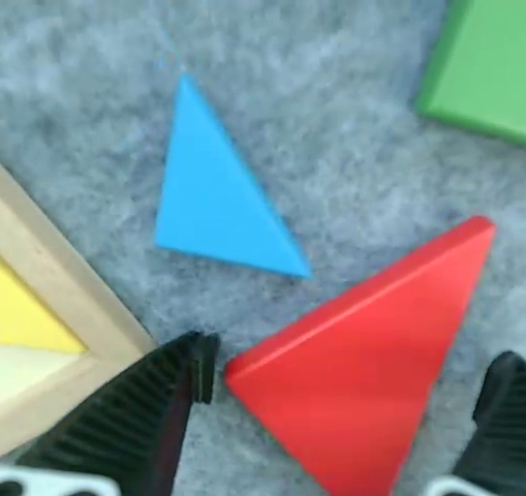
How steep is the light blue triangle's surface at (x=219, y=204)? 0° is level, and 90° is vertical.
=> 1°
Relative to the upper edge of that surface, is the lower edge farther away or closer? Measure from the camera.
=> farther away
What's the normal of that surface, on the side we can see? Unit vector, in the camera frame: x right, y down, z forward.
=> [0.04, 0.39, -0.92]
